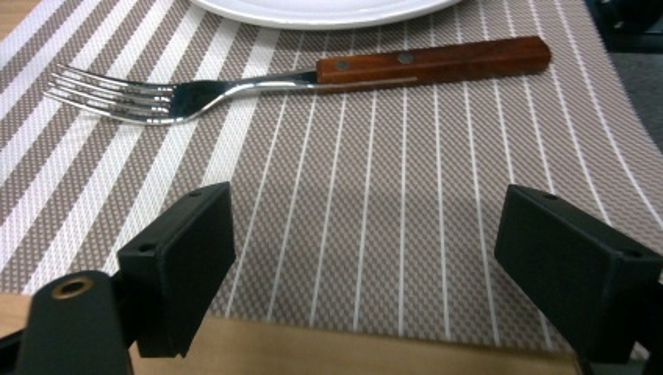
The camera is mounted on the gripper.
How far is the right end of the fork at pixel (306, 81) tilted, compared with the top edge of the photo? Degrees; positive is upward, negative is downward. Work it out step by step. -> Ends: right (550, 50); left (51, 115)
Result: 7
